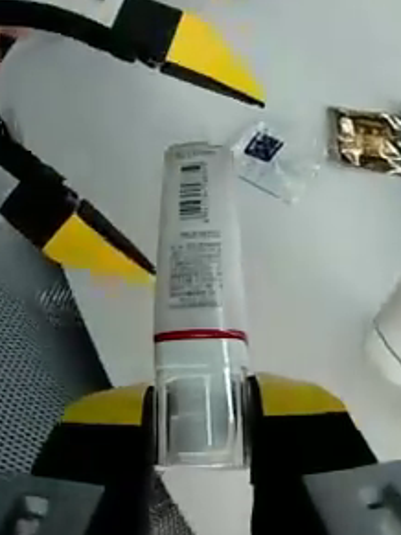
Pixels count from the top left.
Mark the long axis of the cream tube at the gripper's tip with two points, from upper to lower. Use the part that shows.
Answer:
(197,144) and (203,467)
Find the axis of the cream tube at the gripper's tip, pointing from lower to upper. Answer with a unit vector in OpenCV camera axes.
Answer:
(-0.02, -0.92, 0.40)
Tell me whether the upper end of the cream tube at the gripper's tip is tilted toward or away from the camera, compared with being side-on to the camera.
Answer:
away from the camera
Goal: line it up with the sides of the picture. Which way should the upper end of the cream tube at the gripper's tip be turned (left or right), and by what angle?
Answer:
turn it 1° right
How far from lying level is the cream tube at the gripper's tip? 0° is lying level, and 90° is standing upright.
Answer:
1°
